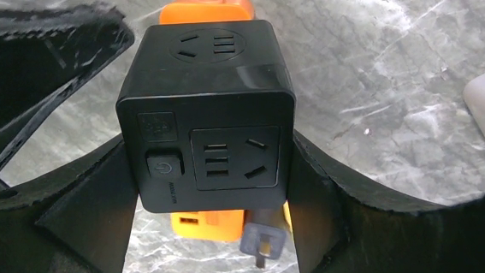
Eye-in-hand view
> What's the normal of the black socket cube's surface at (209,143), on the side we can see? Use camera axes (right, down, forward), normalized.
x=0.06, y=0.61, z=-0.79
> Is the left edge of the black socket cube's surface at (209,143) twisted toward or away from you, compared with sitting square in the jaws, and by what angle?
Toward by 1°
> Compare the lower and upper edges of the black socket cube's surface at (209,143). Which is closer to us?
Upper
